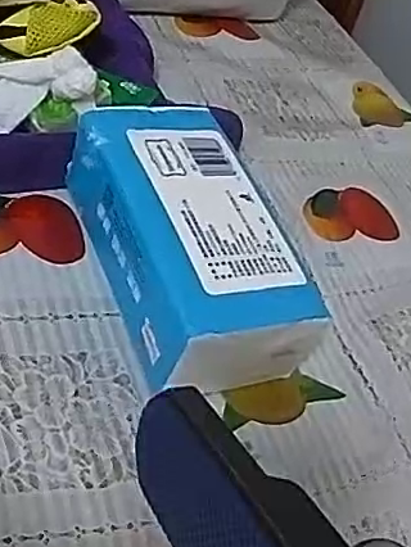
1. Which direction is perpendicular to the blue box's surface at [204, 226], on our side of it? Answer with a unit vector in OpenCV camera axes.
x=0.37, y=-0.63, z=-0.68
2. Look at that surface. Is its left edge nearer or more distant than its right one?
nearer
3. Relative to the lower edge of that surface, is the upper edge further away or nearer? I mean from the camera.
further away
